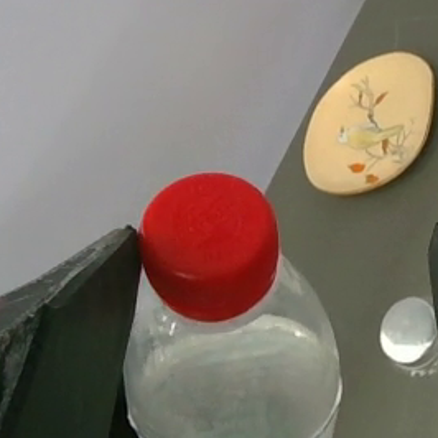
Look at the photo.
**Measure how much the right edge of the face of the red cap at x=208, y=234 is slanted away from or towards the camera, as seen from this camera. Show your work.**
Normal (right, down, forward): [-0.09, -0.53, -0.84]
Result: towards by 7°

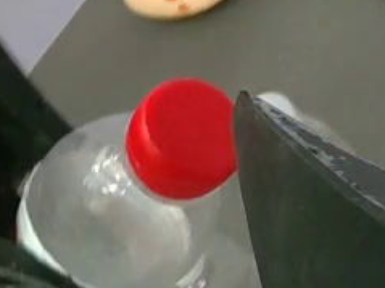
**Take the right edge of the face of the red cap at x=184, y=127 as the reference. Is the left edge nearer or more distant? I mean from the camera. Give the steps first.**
Normal (right, down, forward): [0.29, -0.35, -0.89]
Result: nearer

